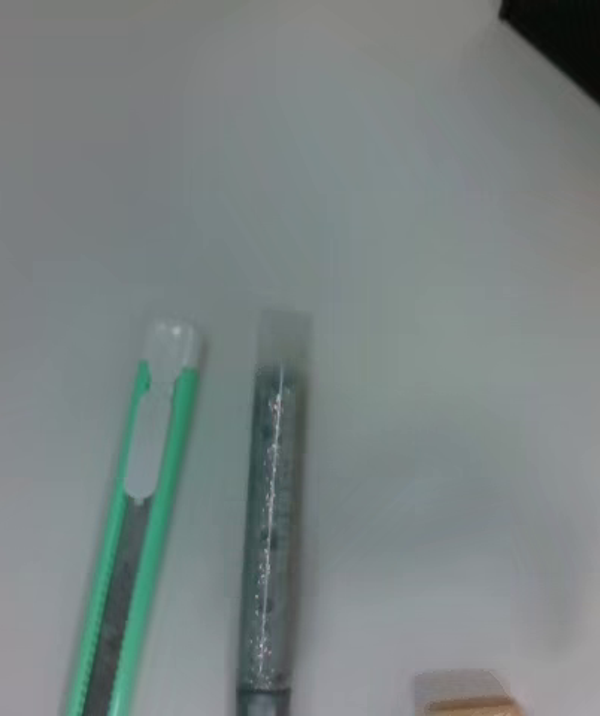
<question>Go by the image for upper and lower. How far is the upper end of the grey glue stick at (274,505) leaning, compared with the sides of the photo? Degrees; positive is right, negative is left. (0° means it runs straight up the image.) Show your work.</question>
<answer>Ends: upper (282,311); lower (264,715)
Result: 3</answer>
